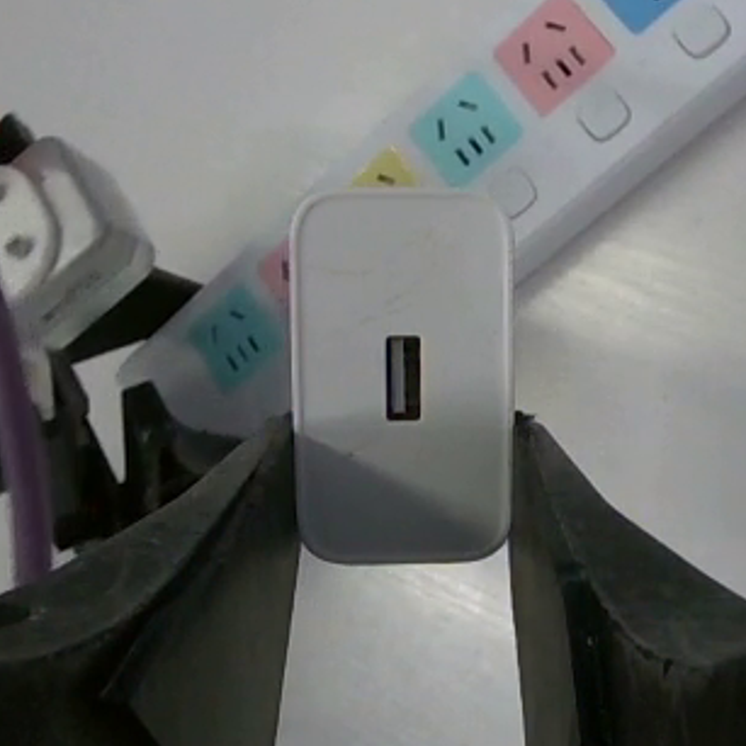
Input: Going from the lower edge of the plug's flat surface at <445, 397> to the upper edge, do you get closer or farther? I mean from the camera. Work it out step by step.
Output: Normal (right, down, forward): x=-0.03, y=0.18, z=-0.98
Result: Closer
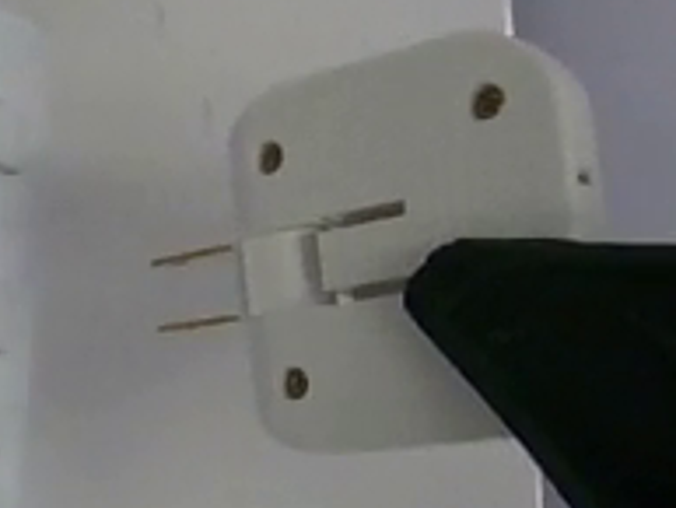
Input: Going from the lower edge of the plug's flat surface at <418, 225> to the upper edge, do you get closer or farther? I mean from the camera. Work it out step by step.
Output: Normal (right, down, forward): x=-0.41, y=-0.12, z=-0.90
Result: Farther
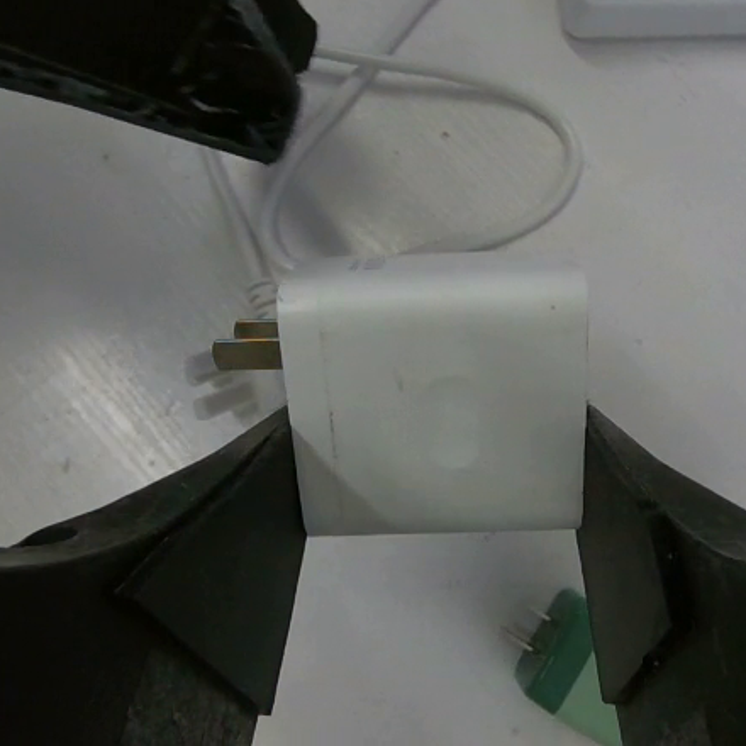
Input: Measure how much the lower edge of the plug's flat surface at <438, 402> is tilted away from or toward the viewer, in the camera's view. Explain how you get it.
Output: Normal (right, down, forward): x=-0.12, y=0.34, z=-0.93
Result: Away by 22°
